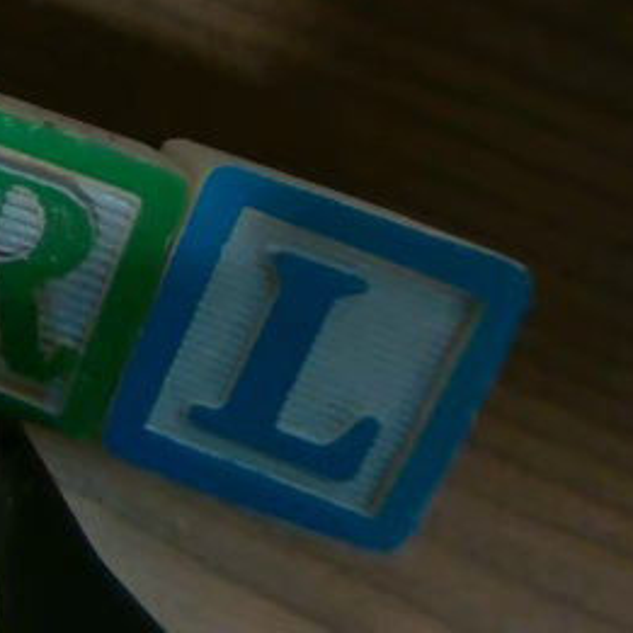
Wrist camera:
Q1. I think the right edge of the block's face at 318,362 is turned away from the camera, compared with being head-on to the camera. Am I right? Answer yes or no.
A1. yes

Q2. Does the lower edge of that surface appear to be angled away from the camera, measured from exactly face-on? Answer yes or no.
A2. yes

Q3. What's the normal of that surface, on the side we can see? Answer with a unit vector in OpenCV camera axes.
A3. [0.29, 0.27, -0.92]

